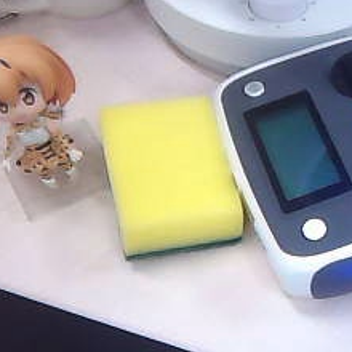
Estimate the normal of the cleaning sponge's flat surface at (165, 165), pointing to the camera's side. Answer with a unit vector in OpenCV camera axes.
[-0.12, -0.63, -0.77]
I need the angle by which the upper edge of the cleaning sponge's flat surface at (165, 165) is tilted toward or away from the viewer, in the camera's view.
40° away from the viewer.
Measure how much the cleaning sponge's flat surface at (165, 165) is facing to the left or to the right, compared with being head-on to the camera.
10° to the left.
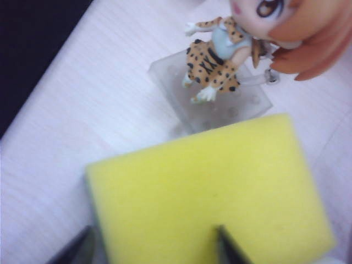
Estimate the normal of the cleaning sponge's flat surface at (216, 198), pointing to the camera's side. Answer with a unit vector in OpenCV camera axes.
[0.26, -0.28, -0.92]
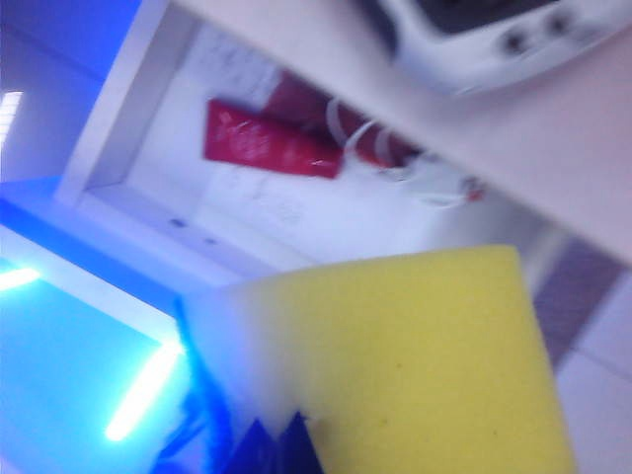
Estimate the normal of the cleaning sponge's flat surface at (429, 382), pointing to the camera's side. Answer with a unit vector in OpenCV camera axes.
[0.41, -0.34, -0.85]
